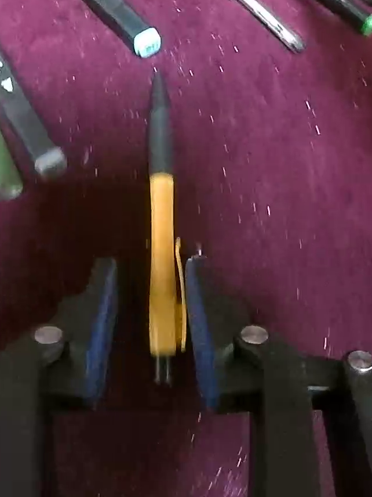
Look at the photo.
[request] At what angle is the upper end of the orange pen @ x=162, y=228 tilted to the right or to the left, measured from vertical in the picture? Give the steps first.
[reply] Ends: upper x=156, y=72; lower x=166, y=383
Result: Left by 2 degrees
